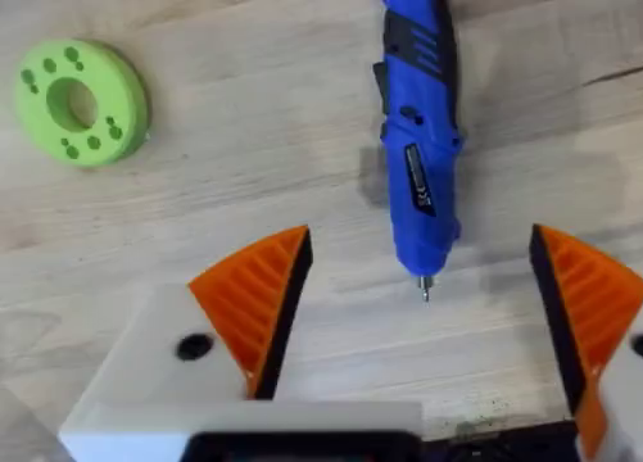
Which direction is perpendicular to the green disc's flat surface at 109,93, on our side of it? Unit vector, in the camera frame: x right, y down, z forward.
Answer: (-0.25, 0.29, -0.93)
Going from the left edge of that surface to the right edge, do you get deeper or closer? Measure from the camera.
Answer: closer
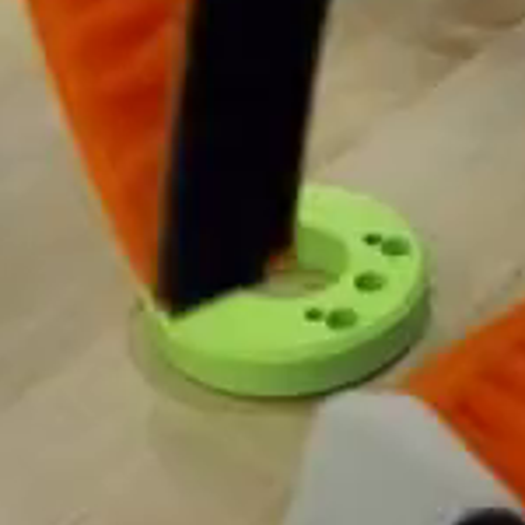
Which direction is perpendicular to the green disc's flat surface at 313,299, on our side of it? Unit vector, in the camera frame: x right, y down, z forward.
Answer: (-0.11, -0.77, -0.63)
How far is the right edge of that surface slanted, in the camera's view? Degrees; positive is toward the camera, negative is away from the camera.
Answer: 7
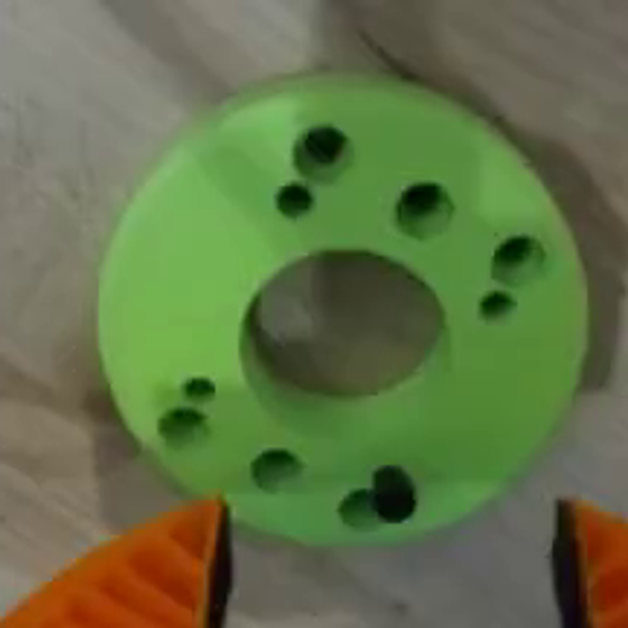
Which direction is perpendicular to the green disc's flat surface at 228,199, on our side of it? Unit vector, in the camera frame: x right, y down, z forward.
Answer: (0.00, 0.37, -0.93)
